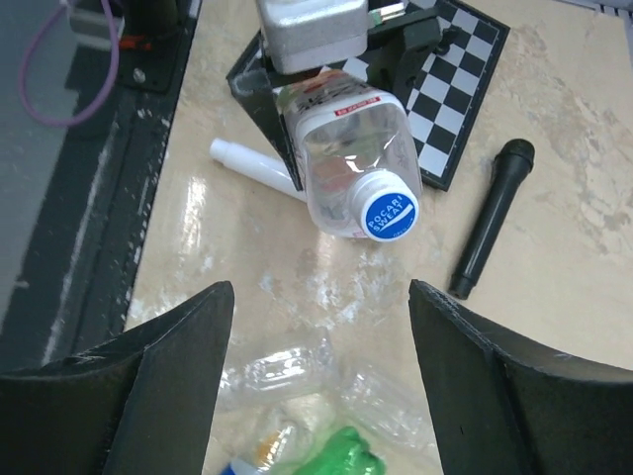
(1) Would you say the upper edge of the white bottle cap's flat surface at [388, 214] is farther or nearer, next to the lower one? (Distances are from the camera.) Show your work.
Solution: Normal (right, down, forward): x=0.16, y=0.47, z=-0.87
Result: Nearer
